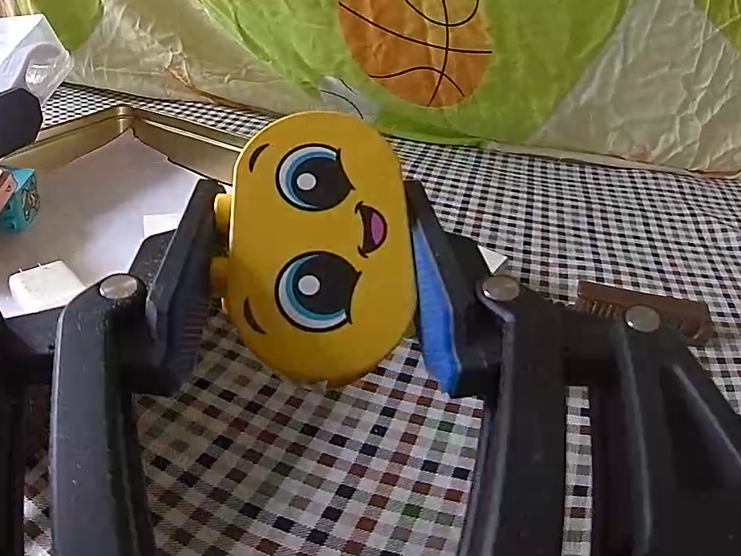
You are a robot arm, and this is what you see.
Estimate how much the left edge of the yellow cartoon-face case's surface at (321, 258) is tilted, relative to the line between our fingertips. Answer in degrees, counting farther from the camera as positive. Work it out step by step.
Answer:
Normal (right, down, forward): [0.09, -0.28, -0.96]
Line between the fingertips: [0.99, -0.03, 0.13]
Result: 2
